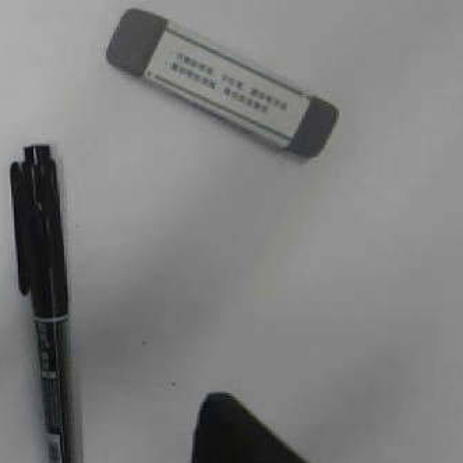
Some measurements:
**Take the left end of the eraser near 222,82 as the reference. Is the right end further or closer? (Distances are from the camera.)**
Further

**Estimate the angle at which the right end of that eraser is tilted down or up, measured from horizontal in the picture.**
28° down

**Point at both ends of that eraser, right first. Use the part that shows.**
328,138 and 118,26

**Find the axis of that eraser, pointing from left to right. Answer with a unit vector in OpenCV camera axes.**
(0.85, 0.45, 0.29)

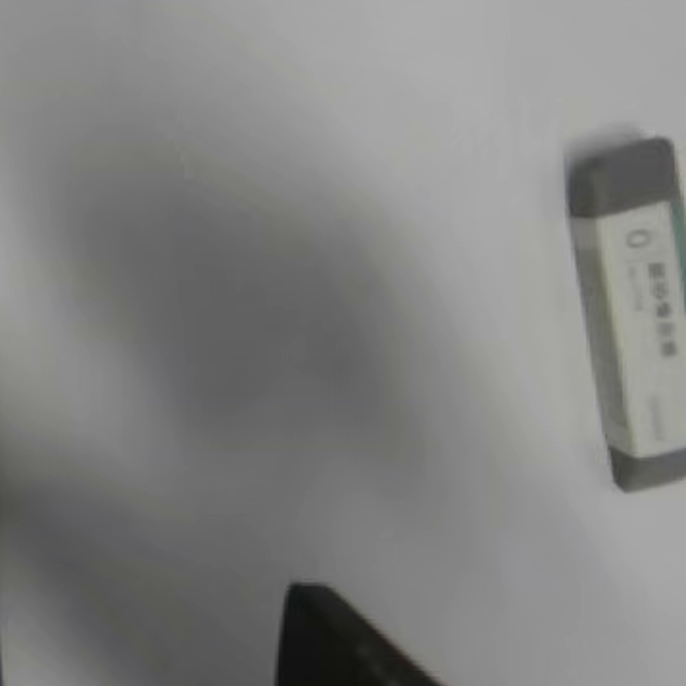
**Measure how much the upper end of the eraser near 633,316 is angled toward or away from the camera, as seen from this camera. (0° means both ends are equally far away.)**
14° toward

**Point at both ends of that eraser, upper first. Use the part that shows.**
617,143 and 649,488

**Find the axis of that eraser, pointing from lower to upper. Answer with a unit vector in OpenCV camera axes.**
(-0.16, -0.96, -0.22)

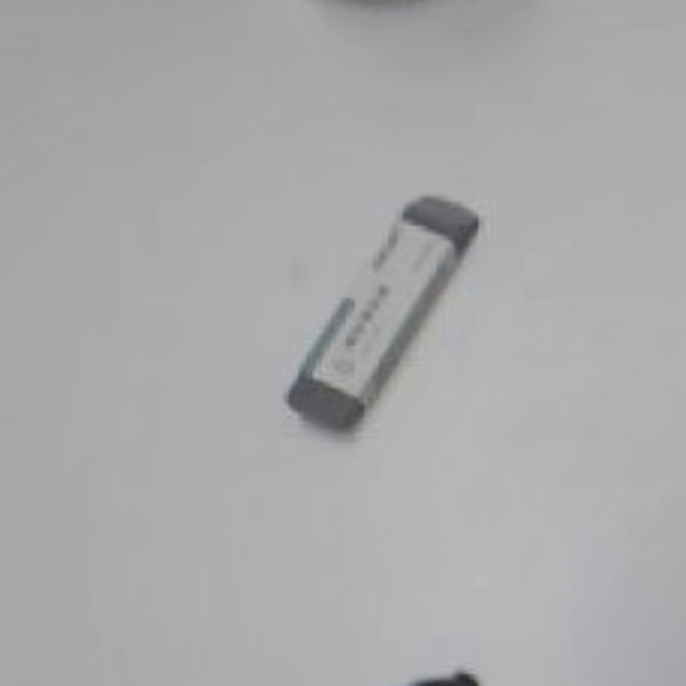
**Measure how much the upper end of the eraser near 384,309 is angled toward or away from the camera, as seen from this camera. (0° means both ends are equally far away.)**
18° away

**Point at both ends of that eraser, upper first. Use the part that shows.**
454,200 and 314,421

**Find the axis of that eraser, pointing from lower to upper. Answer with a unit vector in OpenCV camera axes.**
(0.50, -0.82, 0.27)

